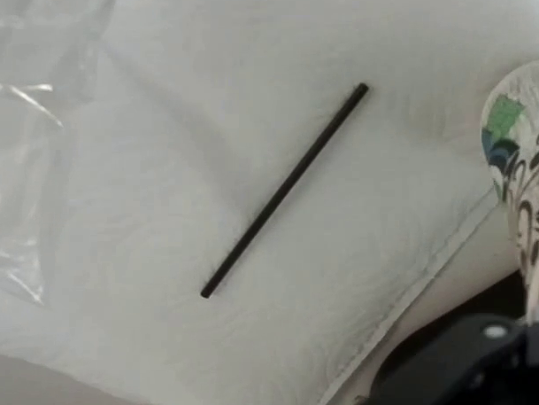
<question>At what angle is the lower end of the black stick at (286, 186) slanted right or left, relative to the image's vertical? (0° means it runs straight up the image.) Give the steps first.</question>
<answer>Ends: lower (202, 296); upper (365, 84)
Result: 38° left</answer>
